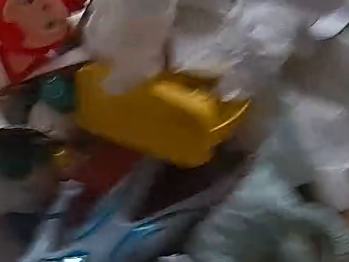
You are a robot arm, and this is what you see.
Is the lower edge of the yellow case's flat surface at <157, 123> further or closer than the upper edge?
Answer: Further.
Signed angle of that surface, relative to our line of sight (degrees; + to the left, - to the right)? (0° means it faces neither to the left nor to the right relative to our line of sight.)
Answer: 24
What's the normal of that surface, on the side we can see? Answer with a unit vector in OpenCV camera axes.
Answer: [-0.36, 0.29, -0.88]
